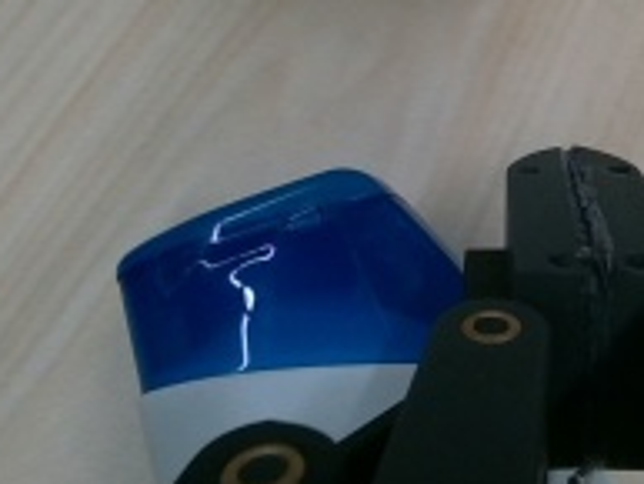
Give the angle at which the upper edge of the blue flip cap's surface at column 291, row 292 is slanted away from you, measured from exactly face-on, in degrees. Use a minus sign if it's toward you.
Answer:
6
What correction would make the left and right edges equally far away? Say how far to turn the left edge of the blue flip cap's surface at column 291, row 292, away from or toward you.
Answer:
turn it toward me by 11 deg
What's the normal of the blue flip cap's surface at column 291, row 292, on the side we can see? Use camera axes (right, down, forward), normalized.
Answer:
(-0.16, -0.17, -0.97)
